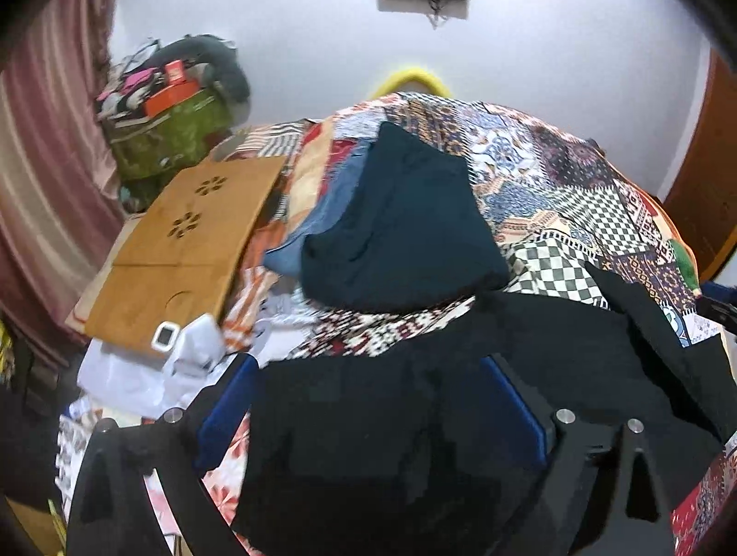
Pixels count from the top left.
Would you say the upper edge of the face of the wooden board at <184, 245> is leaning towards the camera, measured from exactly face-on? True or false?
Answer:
False.
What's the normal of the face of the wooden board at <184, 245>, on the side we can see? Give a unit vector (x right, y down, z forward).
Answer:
[0.00, -0.61, -0.79]
